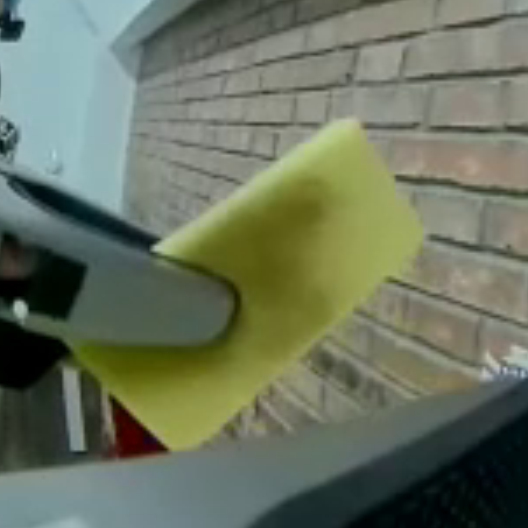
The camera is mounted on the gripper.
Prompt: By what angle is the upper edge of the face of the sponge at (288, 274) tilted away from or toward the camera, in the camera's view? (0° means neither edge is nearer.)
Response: 5 degrees toward

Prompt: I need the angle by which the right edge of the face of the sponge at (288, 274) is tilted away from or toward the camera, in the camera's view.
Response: 11 degrees away

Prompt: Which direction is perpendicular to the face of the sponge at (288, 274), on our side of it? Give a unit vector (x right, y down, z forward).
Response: (0.16, 0.06, -0.99)

